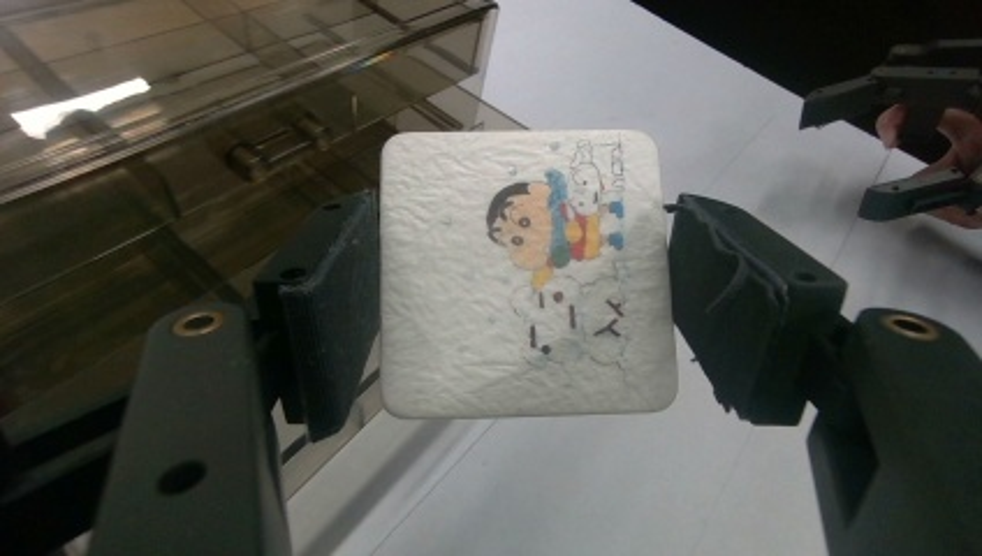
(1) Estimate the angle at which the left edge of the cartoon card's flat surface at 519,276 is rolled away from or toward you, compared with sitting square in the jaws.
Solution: 1 deg toward me
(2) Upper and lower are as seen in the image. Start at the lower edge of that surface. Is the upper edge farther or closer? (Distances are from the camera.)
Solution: Farther
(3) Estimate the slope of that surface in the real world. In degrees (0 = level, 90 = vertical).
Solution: 27 deg
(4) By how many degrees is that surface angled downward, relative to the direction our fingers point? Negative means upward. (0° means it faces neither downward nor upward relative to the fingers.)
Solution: -29
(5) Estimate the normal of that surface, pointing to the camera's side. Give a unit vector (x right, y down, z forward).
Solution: (0.02, -0.21, -0.98)
